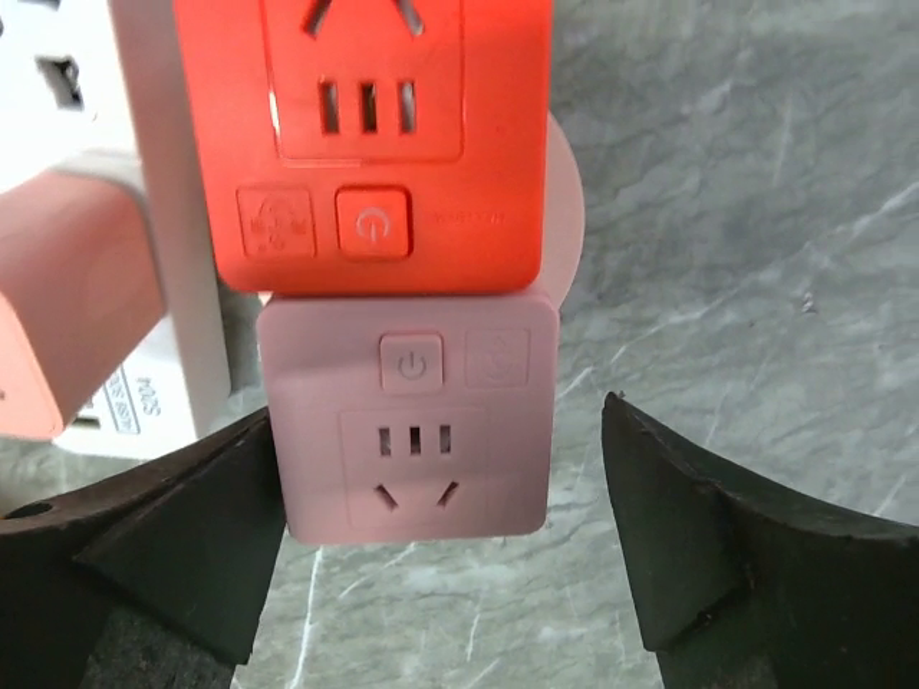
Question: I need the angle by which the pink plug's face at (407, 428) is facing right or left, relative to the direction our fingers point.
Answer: Right by 2°.

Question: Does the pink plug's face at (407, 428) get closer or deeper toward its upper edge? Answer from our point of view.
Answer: Closer.

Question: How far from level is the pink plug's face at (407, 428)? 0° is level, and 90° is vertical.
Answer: 1°.

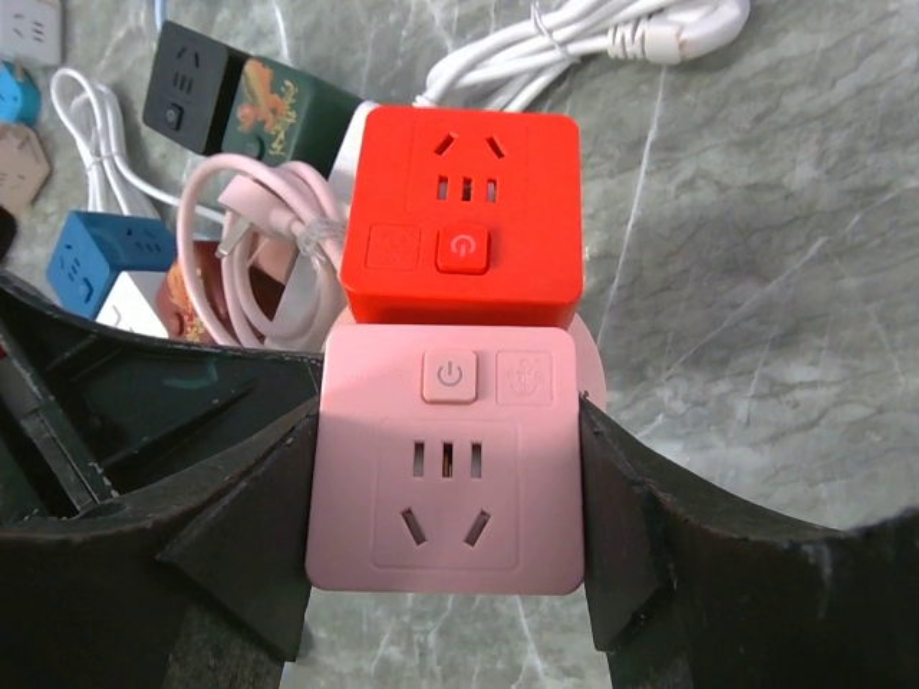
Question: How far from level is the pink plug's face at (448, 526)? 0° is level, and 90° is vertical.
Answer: 34°.

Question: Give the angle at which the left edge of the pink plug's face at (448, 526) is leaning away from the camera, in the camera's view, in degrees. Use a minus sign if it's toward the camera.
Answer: 2

